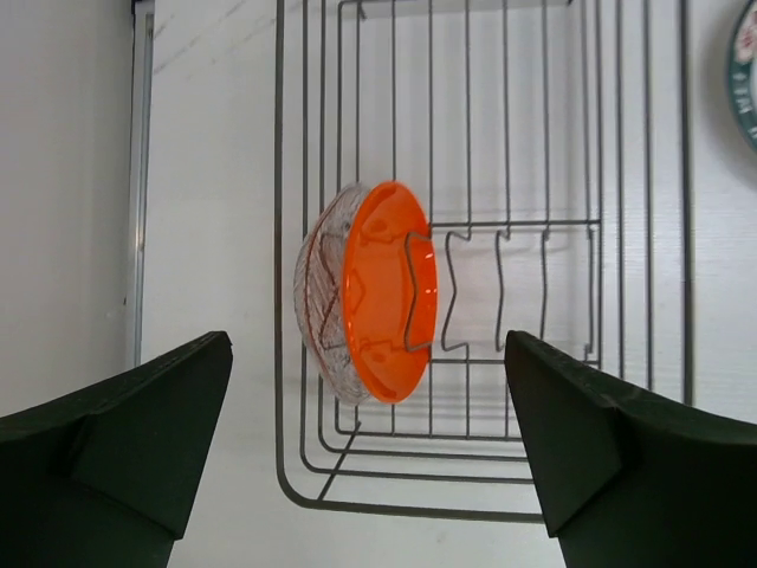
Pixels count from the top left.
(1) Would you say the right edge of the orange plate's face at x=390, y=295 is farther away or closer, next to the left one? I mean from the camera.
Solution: farther away
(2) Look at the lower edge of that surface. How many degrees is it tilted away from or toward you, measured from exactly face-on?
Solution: away by 1°
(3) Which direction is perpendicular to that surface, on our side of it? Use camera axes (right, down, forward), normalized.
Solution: x=0.84, y=0.00, z=-0.55
